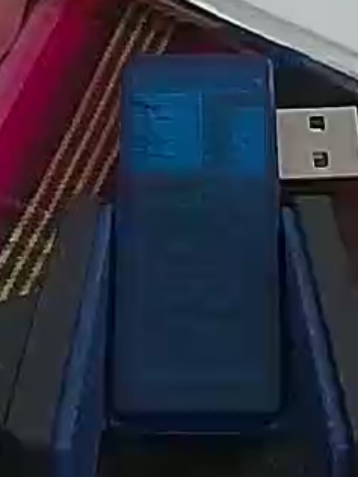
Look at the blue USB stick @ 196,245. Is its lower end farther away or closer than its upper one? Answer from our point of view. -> Closer.
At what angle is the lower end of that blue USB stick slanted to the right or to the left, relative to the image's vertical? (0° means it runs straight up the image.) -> 1 degree to the left.
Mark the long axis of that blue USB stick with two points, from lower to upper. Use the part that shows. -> 194,434 and 198,55
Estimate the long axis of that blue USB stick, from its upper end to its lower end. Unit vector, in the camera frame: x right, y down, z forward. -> (-0.02, 0.93, -0.37)
